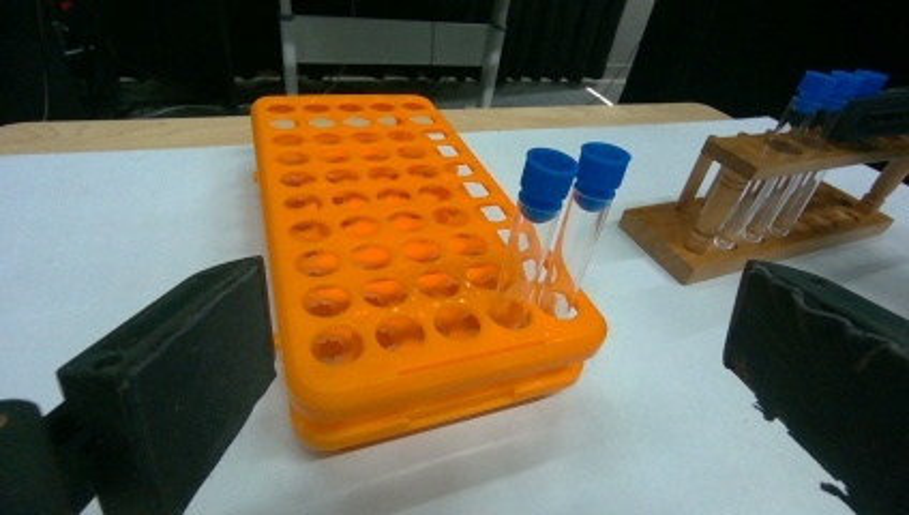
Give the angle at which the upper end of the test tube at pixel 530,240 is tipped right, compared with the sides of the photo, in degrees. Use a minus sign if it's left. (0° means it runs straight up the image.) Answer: 13
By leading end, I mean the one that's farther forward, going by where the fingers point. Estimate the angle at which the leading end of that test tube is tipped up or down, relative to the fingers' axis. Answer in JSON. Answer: {"direction": "down", "degrees": 66}
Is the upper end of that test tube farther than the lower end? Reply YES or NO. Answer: NO
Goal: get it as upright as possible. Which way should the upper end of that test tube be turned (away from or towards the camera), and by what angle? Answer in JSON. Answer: {"turn": "away", "degrees": 4}
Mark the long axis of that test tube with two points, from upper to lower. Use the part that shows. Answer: 552,149 and 509,327
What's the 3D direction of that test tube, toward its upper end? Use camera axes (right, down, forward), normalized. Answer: (0.07, -0.73, -0.68)
